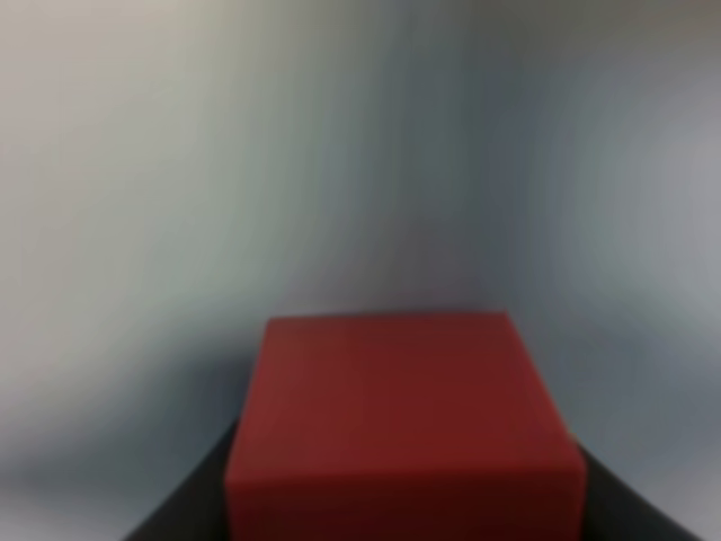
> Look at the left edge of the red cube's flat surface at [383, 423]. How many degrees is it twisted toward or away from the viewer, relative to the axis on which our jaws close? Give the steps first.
Normal (right, down, forward): [0.00, -0.86, -0.50]
Line between the fingertips: [1.00, -0.01, 0.00]
Result: 0 deg
